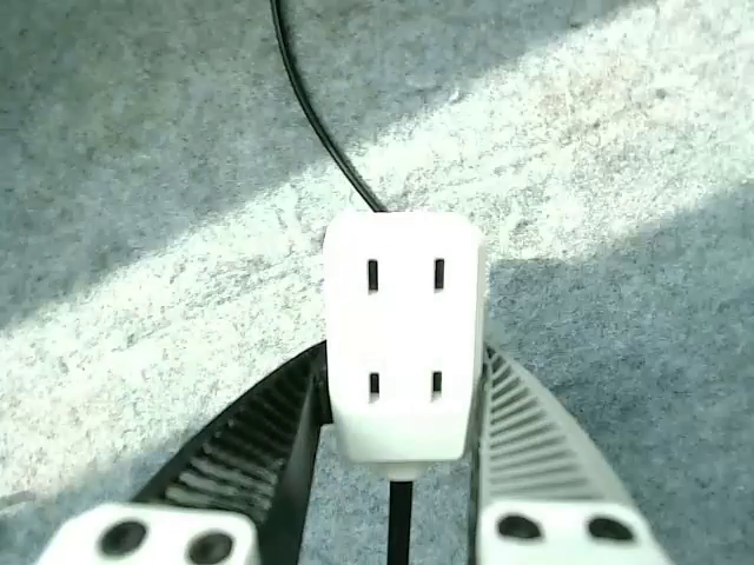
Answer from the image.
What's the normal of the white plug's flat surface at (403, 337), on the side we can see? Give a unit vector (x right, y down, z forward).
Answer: [-0.01, 0.32, -0.95]
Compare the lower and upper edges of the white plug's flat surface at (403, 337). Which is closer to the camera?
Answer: Upper
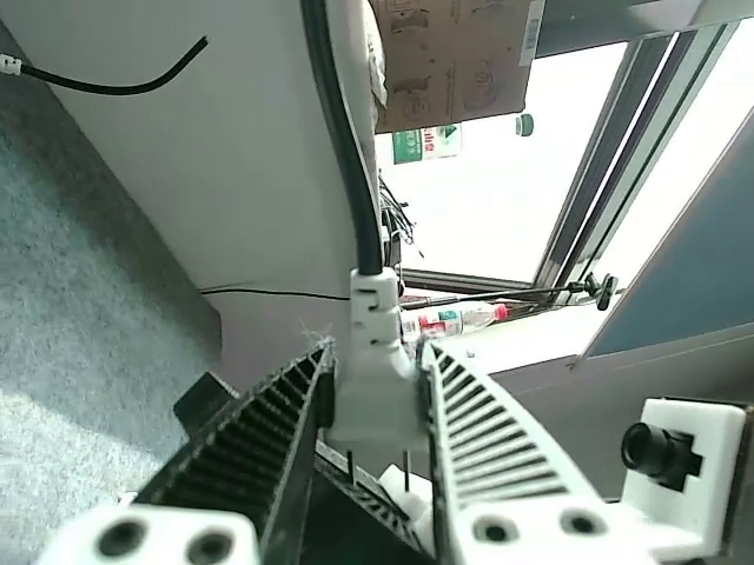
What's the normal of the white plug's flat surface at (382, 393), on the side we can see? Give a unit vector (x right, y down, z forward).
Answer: [-0.12, -0.11, -0.99]
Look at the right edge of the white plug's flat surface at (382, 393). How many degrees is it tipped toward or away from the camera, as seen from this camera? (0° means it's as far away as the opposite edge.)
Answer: 6 degrees toward
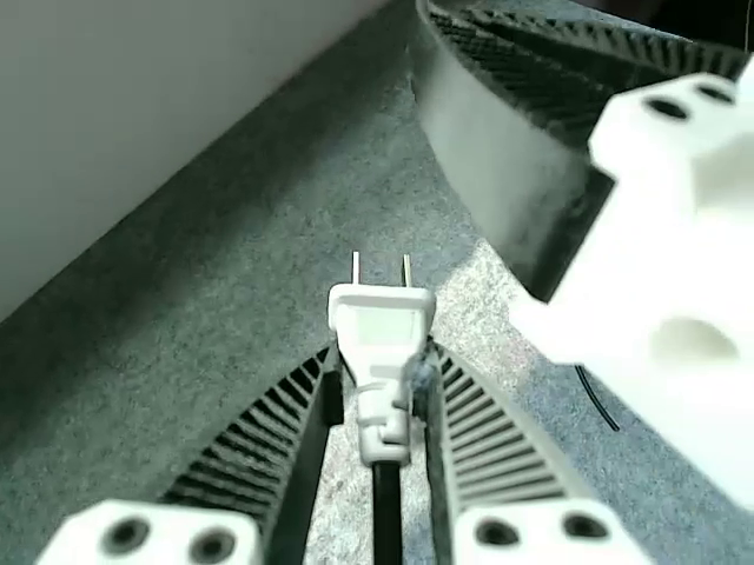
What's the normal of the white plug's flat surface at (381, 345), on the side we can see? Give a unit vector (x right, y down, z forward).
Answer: [-0.06, -0.55, -0.84]
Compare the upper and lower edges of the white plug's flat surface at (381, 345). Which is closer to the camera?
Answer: Lower
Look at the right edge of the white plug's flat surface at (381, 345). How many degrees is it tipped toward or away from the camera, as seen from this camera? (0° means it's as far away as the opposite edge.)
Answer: 3 degrees toward
